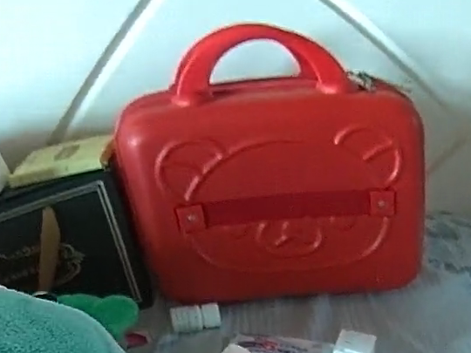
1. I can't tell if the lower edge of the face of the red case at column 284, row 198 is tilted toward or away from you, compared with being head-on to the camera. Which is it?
away
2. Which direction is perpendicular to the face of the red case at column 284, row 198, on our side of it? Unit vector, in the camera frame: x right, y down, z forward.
x=0.06, y=0.29, z=-0.95
